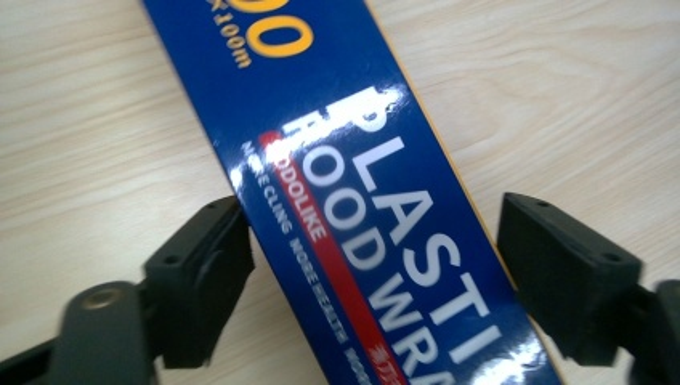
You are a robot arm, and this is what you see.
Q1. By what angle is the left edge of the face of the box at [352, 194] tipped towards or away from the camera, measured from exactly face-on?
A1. 7° towards the camera

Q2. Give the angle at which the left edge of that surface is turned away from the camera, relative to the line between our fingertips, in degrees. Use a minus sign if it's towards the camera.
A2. -5

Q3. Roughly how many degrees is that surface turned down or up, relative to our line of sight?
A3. 4° up

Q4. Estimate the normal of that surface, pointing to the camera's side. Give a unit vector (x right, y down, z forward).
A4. x=0.09, y=-0.07, z=-0.99

